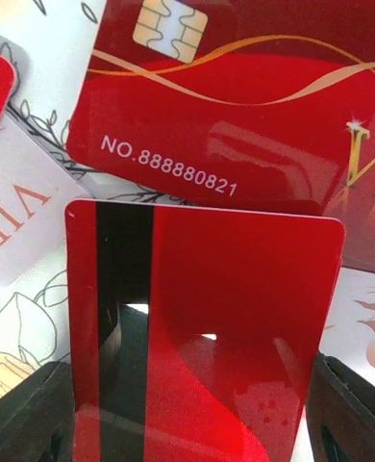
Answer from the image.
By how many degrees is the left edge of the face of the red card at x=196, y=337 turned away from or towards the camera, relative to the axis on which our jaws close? 3° towards.
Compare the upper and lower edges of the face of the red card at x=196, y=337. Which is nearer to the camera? Upper.
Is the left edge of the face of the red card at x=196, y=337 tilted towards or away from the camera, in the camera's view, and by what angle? 3° towards.
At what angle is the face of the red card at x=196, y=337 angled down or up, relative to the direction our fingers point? 4° up.
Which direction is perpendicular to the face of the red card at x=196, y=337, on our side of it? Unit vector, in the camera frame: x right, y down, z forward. x=0.02, y=0.36, z=-0.93
